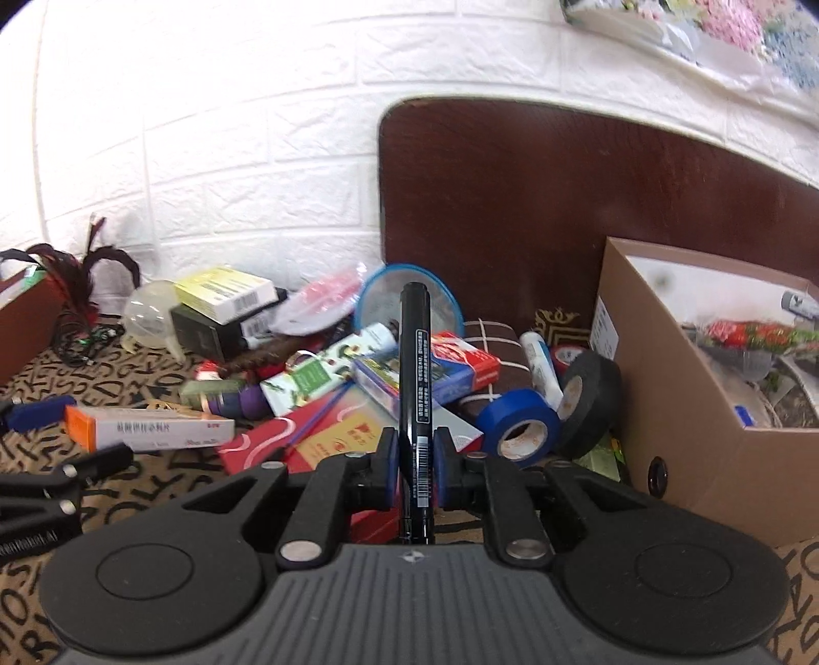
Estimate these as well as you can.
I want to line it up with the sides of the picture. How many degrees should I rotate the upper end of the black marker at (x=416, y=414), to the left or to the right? turn it to the right by 1°
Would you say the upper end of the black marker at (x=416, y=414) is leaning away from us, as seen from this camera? yes
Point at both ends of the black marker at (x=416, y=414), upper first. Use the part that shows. (x=413, y=282) and (x=419, y=545)
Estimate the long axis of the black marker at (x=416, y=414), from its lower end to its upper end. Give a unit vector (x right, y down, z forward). x=-0.01, y=-0.81, z=0.59
